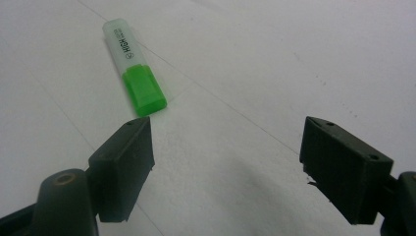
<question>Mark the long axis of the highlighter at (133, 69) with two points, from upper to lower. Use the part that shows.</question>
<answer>(110, 20) and (153, 112)</answer>
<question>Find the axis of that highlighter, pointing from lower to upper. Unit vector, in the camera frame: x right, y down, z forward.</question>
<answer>x=-0.47, y=-0.74, z=0.48</answer>
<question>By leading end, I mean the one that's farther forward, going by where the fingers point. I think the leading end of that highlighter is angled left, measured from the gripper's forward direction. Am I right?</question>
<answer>yes</answer>
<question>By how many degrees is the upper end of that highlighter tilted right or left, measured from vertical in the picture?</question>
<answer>left by 25 degrees</answer>
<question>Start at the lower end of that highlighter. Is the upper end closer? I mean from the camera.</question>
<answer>no</answer>
